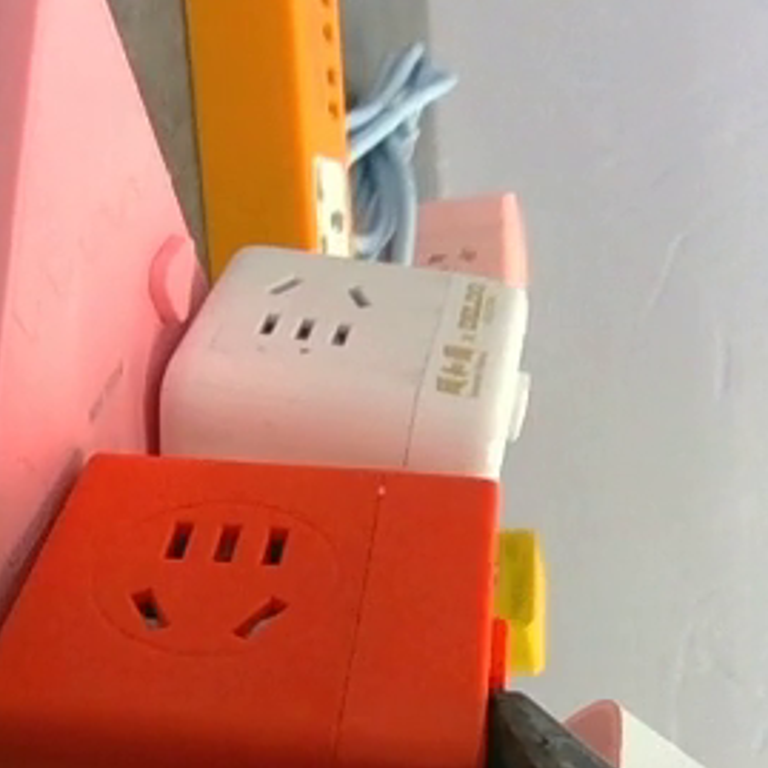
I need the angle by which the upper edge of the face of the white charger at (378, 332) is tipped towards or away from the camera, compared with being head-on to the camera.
away by 55 deg

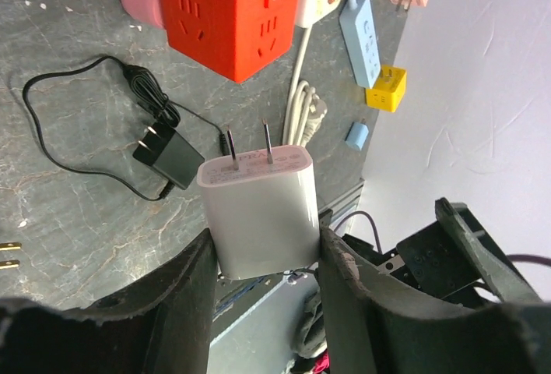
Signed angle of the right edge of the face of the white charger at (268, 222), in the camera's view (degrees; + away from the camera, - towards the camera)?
10

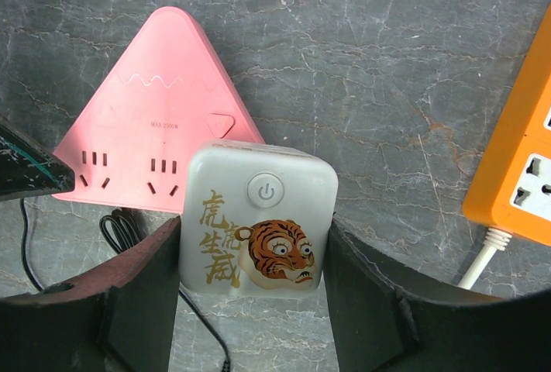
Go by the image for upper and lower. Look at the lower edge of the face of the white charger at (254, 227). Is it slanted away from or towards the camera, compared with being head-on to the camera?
away

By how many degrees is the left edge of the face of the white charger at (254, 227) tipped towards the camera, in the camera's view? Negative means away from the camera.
3

